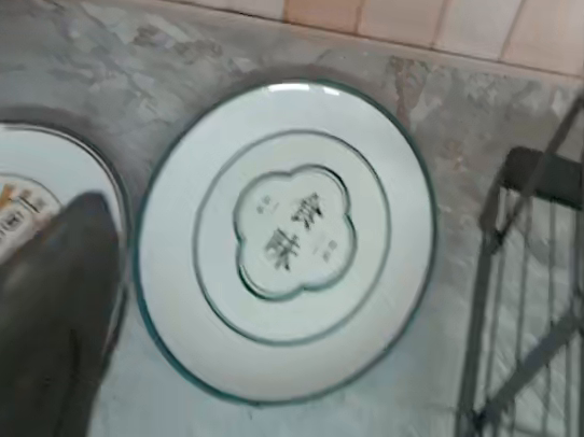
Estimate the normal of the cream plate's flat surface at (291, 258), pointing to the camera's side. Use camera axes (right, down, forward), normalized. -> x=0.05, y=-0.39, z=-0.92
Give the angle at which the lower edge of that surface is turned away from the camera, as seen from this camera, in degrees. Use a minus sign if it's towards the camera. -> -21
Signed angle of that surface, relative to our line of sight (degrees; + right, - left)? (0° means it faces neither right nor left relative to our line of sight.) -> 3
